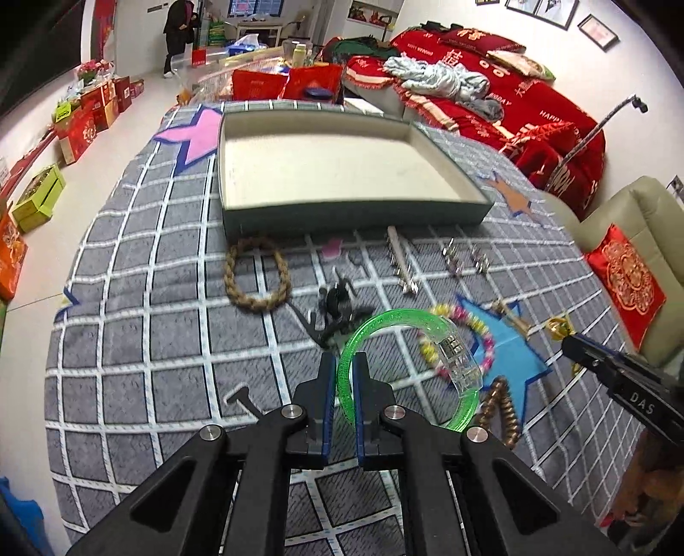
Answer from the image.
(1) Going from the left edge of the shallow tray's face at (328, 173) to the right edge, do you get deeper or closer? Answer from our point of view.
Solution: deeper
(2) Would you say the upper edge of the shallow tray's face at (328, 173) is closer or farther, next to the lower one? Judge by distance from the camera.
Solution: farther
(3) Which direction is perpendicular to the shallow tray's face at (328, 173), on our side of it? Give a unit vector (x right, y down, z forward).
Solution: (0.22, -0.56, -0.80)
